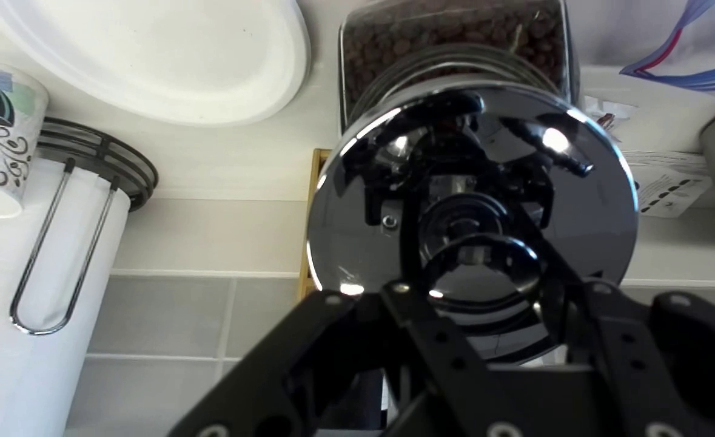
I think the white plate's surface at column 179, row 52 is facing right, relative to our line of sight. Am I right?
no

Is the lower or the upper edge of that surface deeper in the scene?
lower

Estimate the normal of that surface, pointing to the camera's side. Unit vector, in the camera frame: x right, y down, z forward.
[-0.07, 0.88, -0.47]

